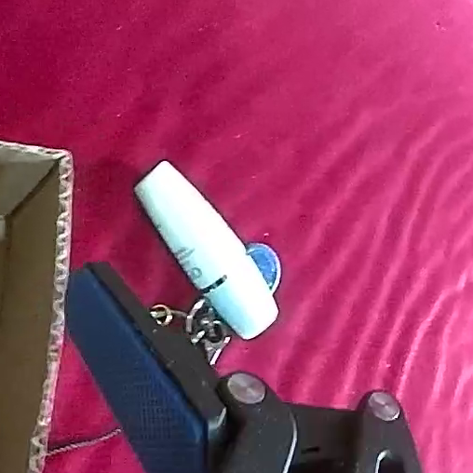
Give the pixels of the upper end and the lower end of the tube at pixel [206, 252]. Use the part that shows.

[147, 174] and [262, 332]

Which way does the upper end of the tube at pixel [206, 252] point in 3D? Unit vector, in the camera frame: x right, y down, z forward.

x=-0.62, y=-0.77, z=-0.14

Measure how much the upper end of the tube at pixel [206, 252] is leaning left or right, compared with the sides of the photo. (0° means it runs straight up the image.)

left by 36 degrees

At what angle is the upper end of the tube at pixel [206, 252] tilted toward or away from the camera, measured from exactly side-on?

toward by 7 degrees

